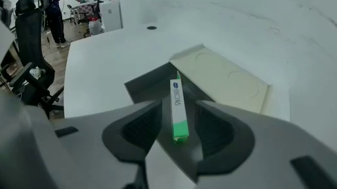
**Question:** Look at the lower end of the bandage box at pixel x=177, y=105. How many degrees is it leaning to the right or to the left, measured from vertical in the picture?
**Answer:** 6 degrees to the right

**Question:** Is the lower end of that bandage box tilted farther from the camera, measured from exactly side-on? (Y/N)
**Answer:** N

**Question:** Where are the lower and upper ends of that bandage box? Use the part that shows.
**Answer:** x=181, y=141 and x=174, y=72

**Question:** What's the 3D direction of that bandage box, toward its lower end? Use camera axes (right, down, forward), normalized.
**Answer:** [0.03, 0.87, -0.50]

